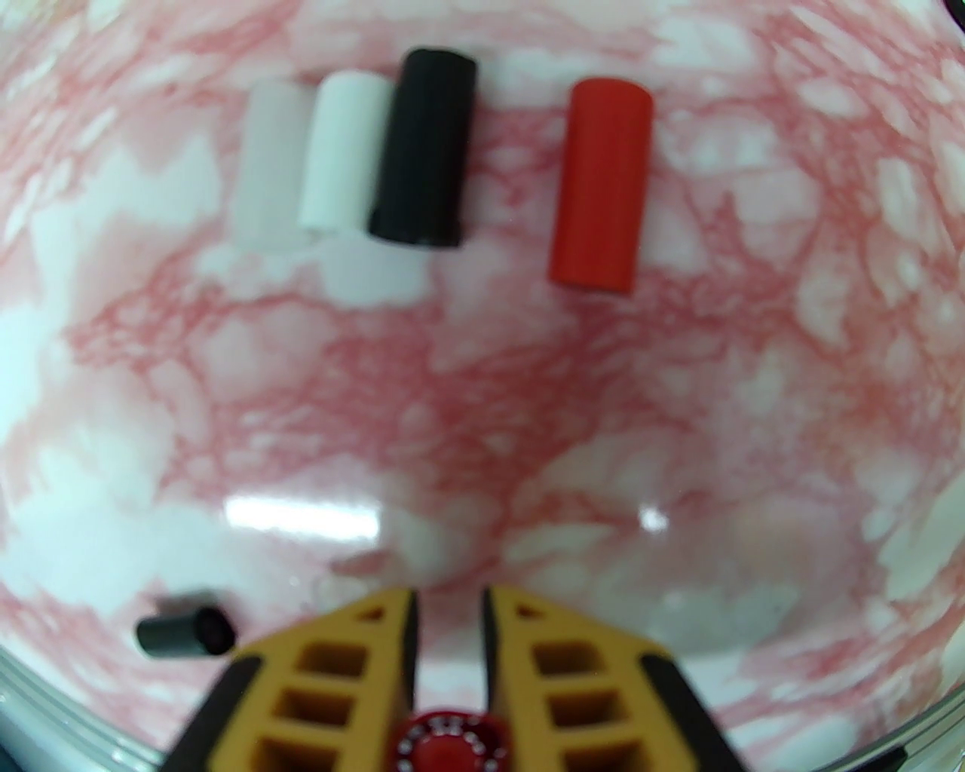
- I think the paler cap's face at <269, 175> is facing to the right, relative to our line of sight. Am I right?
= no
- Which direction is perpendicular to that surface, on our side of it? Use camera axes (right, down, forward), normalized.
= (-0.09, 0.20, -0.98)
